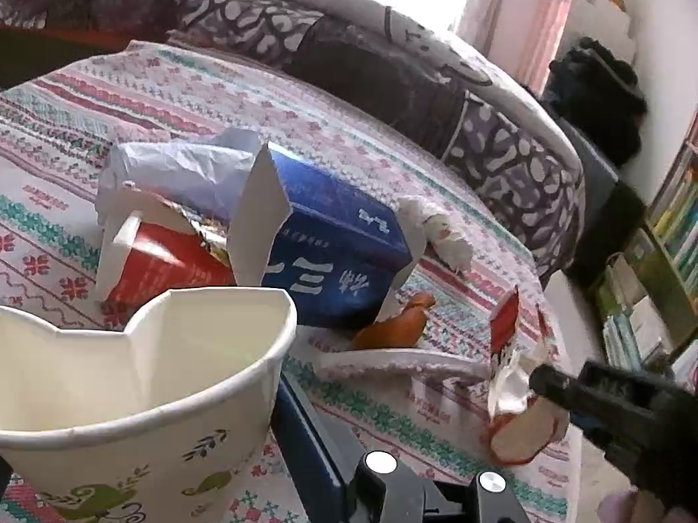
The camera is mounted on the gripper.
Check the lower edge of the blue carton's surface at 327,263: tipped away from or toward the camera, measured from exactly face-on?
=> away
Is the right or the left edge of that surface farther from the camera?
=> right
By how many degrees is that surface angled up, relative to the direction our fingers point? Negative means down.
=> -17
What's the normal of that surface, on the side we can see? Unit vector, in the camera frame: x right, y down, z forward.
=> [0.64, 0.48, -0.60]
